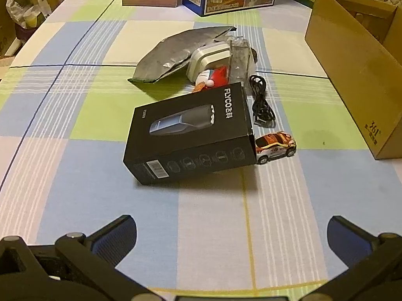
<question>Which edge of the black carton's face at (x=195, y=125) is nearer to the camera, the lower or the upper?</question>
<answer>Lower.</answer>
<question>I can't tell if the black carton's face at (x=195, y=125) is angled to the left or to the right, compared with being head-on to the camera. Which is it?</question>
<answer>Left.</answer>
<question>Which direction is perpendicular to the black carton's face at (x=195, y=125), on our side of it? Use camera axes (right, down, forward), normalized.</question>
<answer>x=-0.33, y=-0.57, z=-0.75</answer>
